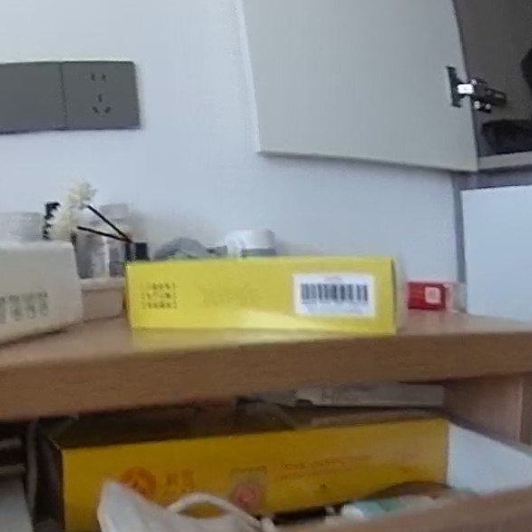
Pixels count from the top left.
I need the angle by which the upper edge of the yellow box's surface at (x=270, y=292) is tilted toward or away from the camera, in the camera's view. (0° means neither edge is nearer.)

2 degrees toward the camera

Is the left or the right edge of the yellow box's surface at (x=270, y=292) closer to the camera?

The right edge

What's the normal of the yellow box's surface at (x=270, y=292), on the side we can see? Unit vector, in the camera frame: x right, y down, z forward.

(-0.33, 0.00, -0.95)

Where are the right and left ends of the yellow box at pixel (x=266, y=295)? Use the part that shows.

(x=405, y=294) and (x=127, y=300)

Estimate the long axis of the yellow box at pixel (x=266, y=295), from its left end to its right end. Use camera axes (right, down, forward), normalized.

(0.94, -0.05, -0.33)

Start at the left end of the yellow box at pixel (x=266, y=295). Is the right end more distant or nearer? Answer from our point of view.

Nearer

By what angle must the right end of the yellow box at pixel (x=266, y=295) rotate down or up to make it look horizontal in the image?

Turn it 1 degree down

